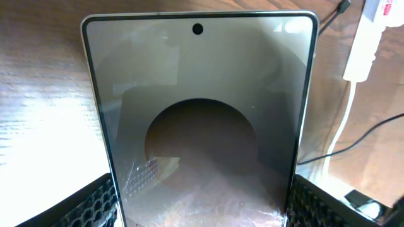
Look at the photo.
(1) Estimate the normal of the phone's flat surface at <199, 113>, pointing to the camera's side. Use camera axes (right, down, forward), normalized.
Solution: [-0.01, 0.40, -0.92]
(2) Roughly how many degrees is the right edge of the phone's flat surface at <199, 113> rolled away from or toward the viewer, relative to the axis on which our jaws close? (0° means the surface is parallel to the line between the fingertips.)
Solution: 0°.
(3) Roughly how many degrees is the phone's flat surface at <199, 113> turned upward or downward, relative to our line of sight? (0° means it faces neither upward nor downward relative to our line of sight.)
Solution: 24° down.
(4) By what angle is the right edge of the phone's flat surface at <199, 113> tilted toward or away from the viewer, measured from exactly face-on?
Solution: 1° toward.
